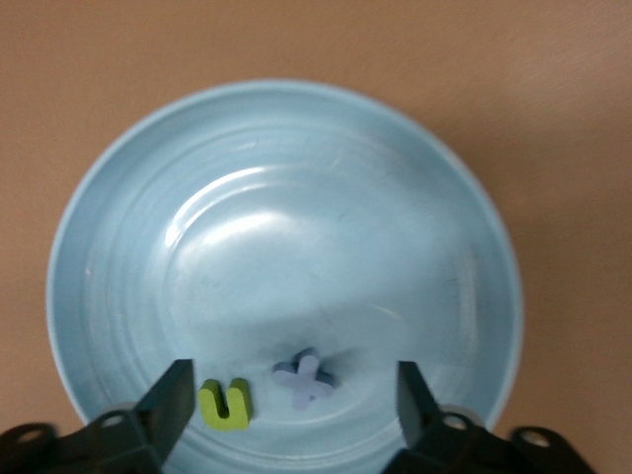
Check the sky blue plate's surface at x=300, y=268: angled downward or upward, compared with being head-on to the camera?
down
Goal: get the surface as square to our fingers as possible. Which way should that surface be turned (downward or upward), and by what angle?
turn it 5 deg up
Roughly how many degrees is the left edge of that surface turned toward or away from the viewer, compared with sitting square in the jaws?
4 deg away
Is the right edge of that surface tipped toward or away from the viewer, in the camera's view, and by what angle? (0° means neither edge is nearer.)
7 deg toward
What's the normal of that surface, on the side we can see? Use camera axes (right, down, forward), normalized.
(-0.08, 0.16, -0.98)
